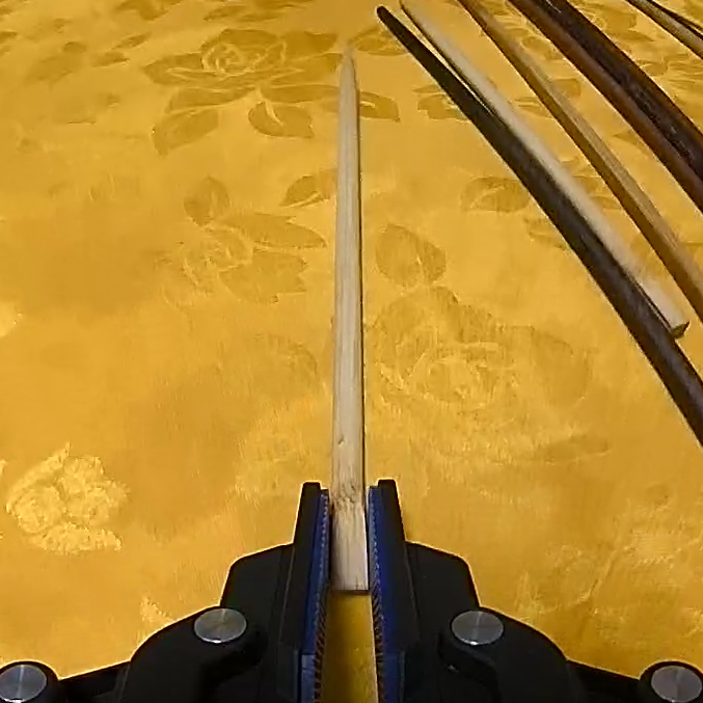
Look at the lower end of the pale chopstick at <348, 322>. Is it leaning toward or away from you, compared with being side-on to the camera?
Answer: Toward me.
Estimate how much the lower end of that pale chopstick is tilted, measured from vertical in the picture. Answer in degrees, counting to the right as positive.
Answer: 0
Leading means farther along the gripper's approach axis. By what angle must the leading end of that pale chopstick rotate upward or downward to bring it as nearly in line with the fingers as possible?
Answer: Turn it 40 degrees downward.
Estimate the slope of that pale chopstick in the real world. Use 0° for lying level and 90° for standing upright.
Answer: 0 degrees.
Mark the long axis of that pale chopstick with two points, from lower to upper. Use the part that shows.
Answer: <347, 593> and <350, 51>
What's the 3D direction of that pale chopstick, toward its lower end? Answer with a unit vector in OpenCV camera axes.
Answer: [0.00, 0.82, -0.57]
